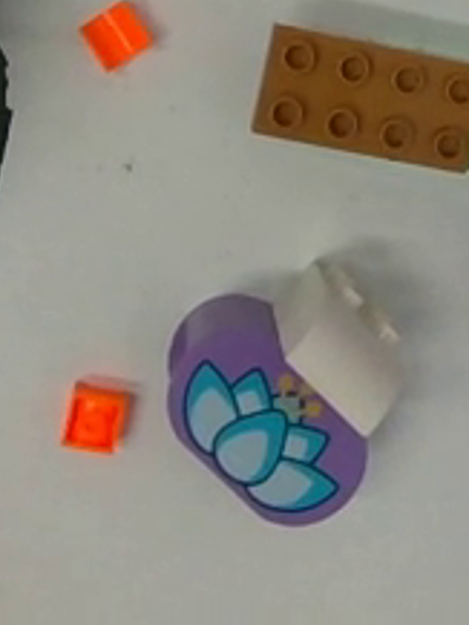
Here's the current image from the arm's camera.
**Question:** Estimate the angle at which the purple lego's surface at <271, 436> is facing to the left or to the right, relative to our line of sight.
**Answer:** right by 5°

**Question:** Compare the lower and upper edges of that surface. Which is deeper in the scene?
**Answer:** lower

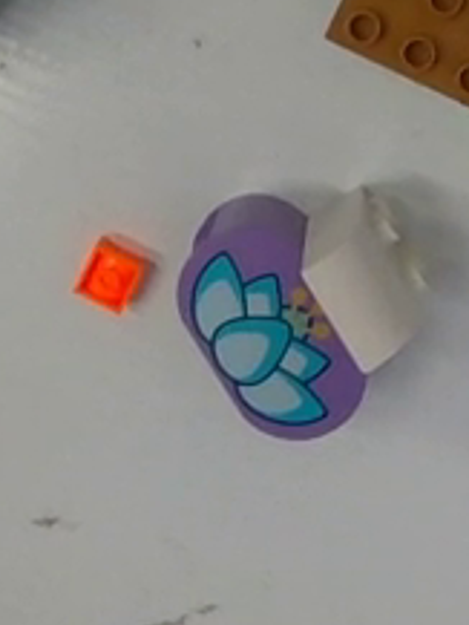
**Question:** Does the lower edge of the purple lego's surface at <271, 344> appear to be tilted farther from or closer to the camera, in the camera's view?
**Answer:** farther

